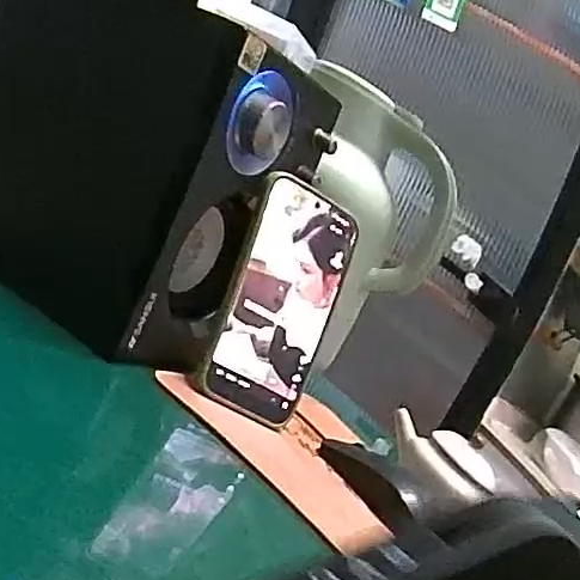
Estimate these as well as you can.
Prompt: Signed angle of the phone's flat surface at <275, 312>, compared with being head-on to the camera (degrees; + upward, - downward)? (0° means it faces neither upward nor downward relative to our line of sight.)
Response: -11

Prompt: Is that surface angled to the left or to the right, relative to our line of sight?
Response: right

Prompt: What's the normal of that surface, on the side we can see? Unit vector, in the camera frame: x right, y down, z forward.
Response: [0.50, 0.15, -0.85]

